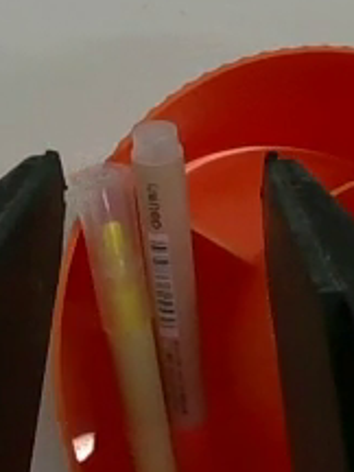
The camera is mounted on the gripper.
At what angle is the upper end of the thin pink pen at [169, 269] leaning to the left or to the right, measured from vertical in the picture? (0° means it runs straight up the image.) 6° to the left
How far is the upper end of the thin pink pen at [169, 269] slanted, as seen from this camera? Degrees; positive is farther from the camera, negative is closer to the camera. -23
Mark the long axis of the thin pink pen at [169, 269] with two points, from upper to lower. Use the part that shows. [153, 120] and [186, 428]
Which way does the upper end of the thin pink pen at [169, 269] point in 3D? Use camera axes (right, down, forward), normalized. [-0.10, -0.94, -0.34]
